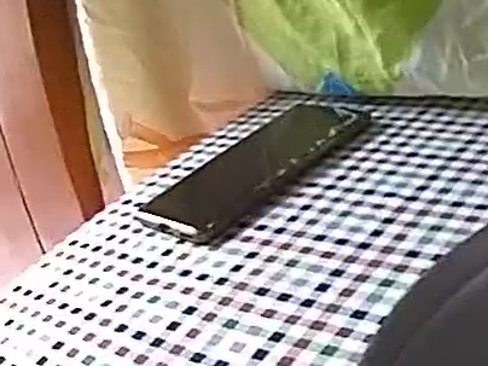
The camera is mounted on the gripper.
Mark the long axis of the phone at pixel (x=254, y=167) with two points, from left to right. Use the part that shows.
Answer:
(x=149, y=238) and (x=363, y=100)
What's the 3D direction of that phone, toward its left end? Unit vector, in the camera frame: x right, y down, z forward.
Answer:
[-0.75, 0.46, -0.48]
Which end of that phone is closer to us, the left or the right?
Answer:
The left end.
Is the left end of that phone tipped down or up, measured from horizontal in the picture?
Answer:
Down.
